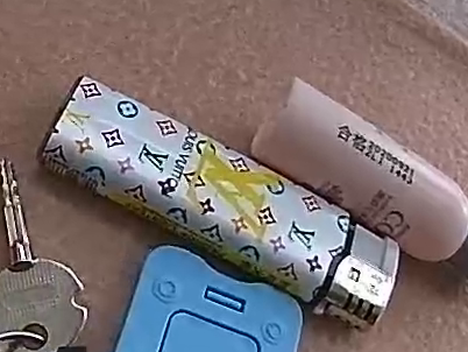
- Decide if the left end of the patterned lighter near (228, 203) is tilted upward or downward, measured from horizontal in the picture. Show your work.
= Ends: left (59, 112); right (392, 297)
Result: upward
